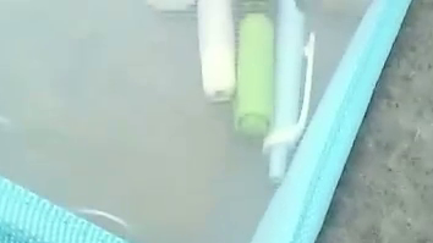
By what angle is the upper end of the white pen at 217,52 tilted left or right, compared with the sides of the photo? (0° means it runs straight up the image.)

Left by 1 degree.

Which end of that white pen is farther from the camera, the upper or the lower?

The upper end.

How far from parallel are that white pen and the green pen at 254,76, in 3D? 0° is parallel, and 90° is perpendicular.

3 degrees.

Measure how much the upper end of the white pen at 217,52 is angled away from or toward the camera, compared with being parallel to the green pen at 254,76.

Away from the camera by 1 degree.

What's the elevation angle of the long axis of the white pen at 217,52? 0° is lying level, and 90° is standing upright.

0 degrees.

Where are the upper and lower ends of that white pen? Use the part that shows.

217,0 and 218,102

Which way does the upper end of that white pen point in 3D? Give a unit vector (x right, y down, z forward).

[0.01, -0.83, 0.56]

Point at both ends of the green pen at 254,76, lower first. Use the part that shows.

253,135 and 256,12

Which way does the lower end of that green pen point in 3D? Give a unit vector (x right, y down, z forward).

[-0.05, 0.83, -0.55]

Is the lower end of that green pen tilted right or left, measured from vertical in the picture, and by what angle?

Left by 1 degree.

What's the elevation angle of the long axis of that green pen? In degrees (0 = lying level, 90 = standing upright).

1 degree.

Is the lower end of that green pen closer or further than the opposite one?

Closer.

